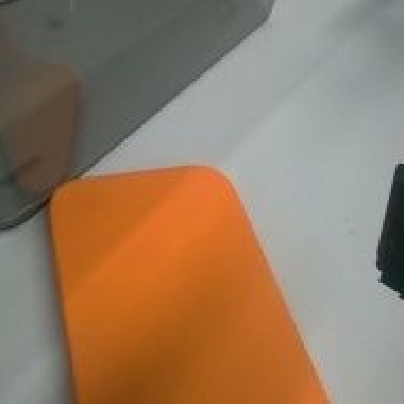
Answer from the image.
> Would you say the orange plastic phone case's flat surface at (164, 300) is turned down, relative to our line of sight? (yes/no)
no
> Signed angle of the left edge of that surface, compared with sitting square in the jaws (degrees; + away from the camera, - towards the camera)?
-5
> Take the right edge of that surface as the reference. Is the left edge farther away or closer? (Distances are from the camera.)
closer
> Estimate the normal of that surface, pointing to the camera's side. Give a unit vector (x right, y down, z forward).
(0.24, -0.54, -0.81)
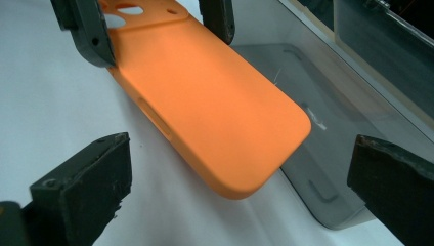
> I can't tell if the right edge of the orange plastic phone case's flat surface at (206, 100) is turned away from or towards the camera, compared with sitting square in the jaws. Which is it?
away
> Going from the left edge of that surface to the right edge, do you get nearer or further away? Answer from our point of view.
further away
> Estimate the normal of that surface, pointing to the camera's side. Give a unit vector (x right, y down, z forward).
(0.31, -0.59, -0.75)
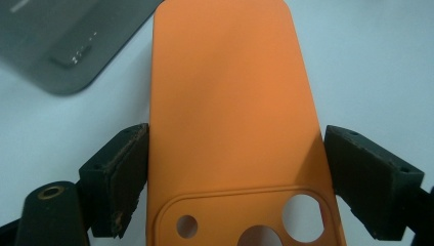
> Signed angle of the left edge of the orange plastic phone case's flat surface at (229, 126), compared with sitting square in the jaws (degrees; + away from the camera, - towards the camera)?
-1
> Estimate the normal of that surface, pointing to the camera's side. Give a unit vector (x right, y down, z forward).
(0.01, -0.35, -0.94)
